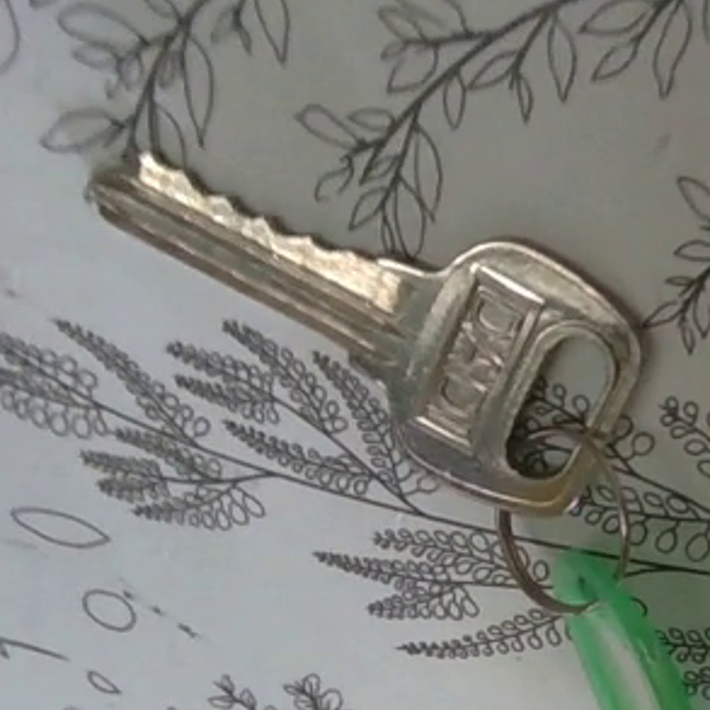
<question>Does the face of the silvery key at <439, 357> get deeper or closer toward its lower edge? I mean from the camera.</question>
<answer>deeper</answer>
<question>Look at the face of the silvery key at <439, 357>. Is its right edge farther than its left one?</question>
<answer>no</answer>
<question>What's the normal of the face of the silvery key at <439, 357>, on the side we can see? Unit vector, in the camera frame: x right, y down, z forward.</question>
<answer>[-0.45, 0.33, -0.83]</answer>
